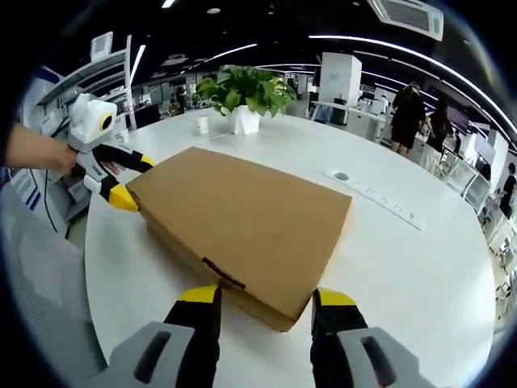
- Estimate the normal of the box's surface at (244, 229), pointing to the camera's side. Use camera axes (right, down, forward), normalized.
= x=-0.06, y=-0.80, z=-0.60
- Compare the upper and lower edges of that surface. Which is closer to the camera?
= lower
